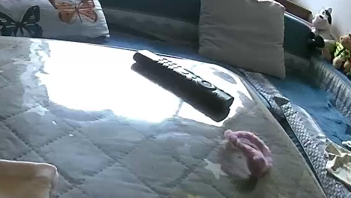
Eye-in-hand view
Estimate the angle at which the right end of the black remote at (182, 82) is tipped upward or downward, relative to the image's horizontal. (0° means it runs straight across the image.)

32° down

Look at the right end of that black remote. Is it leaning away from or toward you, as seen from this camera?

toward

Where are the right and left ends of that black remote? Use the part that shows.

(228, 113) and (133, 54)

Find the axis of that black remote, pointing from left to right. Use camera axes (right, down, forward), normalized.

[0.77, 0.48, -0.41]

